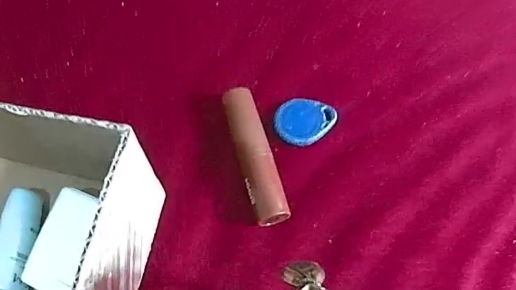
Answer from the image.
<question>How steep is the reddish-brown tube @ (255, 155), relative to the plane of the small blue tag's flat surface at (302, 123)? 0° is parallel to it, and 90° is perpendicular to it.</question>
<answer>1 degree</answer>
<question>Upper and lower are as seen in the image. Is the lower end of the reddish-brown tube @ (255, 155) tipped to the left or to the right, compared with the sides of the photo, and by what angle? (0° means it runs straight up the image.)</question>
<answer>to the right by 17 degrees</answer>
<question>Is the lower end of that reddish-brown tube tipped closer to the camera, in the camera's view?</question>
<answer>yes</answer>
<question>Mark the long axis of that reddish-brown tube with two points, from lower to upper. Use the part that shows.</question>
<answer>(276, 223) and (234, 88)</answer>
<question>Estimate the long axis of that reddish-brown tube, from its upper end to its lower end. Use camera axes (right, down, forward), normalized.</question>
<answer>[0.27, 0.87, -0.41]</answer>
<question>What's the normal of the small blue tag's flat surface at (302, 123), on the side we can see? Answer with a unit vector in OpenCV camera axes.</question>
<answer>[-0.05, -0.40, -0.92]</answer>
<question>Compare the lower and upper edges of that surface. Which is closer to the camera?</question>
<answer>the lower edge</answer>
